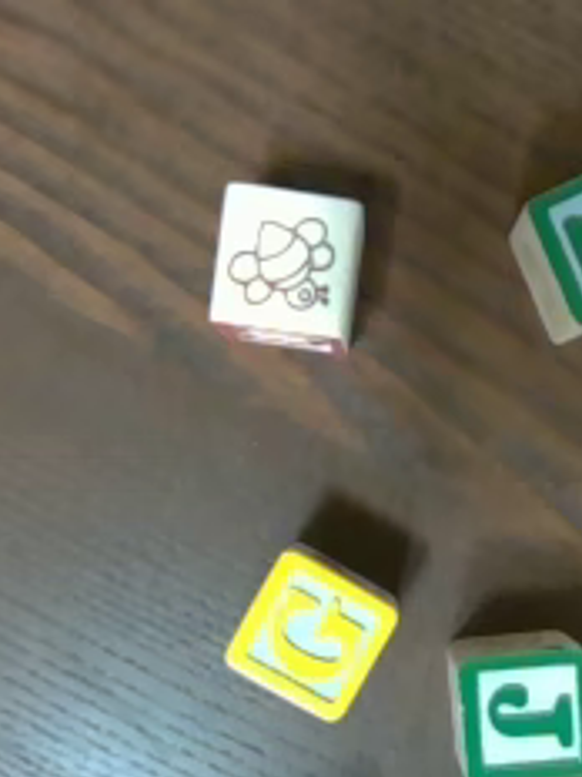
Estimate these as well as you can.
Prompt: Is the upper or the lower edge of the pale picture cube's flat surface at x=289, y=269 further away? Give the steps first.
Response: Normal (right, down, forward): [-0.08, -0.09, -0.99]
Result: Upper

